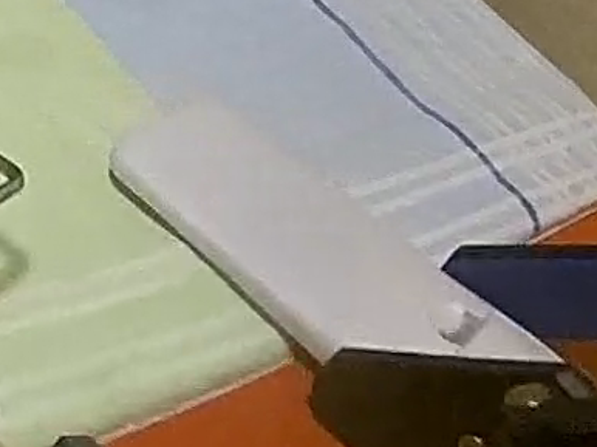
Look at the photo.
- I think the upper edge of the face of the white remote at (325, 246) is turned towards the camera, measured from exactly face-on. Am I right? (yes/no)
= No
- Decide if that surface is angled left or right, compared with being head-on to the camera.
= Right
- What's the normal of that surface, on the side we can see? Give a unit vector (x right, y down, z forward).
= [0.19, -0.72, -0.67]
